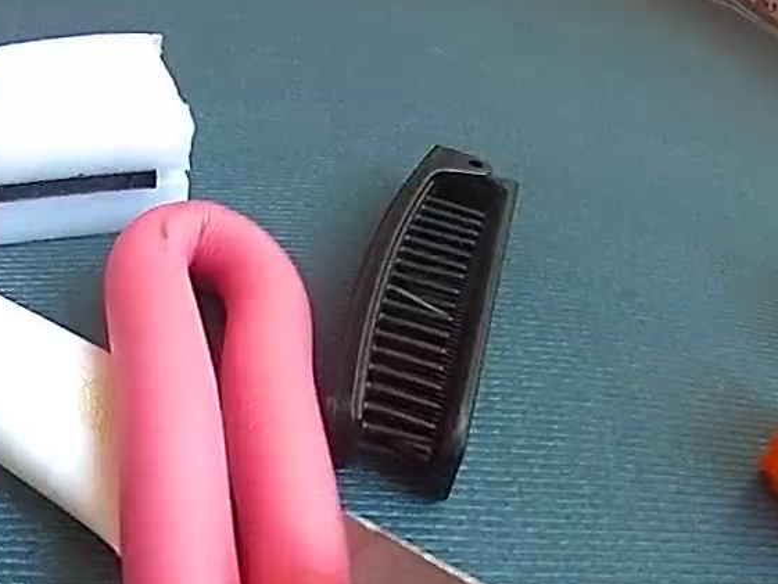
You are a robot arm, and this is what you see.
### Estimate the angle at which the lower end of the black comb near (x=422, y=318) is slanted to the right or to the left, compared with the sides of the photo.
To the left by 14 degrees.

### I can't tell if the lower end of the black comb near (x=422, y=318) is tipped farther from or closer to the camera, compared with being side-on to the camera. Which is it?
Closer to the camera.

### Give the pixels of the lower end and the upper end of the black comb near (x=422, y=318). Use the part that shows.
(x=379, y=485) and (x=460, y=151)

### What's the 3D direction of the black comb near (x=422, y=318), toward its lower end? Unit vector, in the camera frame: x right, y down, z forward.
[-0.18, 0.59, -0.79]

